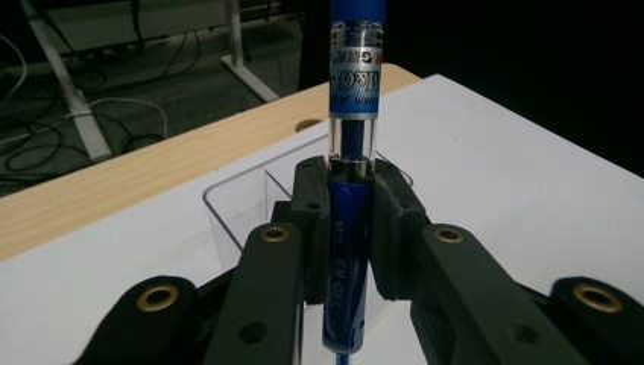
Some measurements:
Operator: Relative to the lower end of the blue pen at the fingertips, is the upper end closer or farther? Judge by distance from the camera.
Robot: closer
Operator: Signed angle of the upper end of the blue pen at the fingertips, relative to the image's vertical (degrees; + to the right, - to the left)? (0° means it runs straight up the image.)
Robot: 2
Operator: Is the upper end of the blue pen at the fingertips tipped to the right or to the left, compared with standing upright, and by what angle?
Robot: 13° left
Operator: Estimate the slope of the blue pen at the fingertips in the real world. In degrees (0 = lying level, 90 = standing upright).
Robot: 51°
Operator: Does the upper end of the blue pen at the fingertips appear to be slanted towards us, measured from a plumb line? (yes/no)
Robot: no
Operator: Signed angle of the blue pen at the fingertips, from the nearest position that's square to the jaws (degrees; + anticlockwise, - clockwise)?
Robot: -2
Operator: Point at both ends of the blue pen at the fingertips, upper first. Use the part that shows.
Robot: column 359, row 0 and column 343, row 364
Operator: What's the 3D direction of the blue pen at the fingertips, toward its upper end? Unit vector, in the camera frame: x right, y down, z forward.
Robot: (0.03, -0.99, -0.13)
